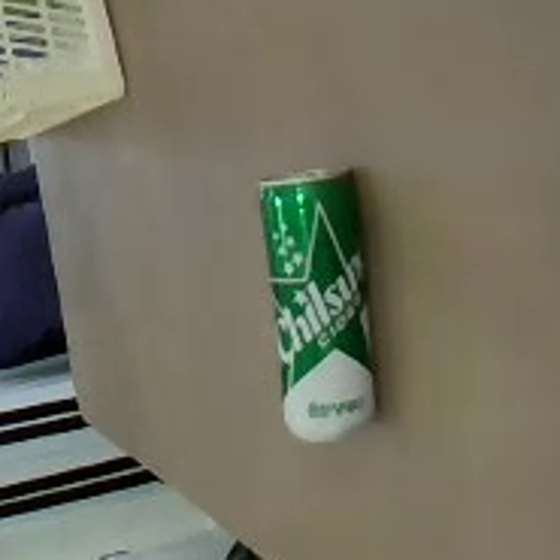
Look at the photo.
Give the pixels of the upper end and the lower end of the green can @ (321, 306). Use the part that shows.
(305, 173) and (330, 440)
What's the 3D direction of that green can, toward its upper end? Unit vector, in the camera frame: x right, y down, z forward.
(-0.10, -0.99, -0.13)
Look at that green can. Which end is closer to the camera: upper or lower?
Upper.
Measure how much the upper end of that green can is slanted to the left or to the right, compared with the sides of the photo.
Left by 5 deg.
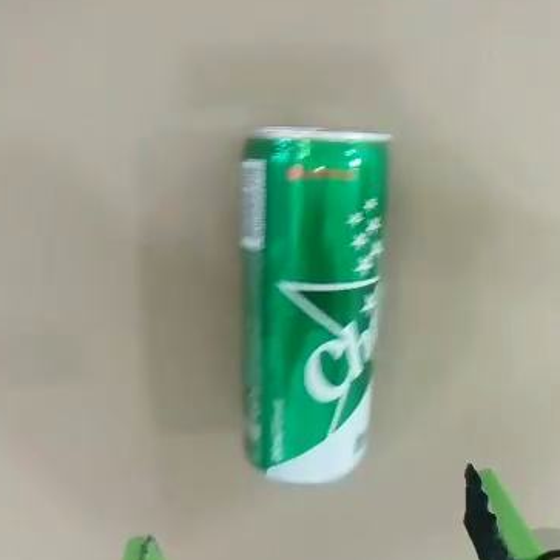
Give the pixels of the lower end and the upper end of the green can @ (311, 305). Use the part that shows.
(306, 482) and (314, 128)
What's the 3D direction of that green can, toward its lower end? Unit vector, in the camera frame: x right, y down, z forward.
(0.00, 0.96, 0.27)
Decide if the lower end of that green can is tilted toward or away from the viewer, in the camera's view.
Away.
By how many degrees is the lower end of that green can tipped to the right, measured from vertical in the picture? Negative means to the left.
-1
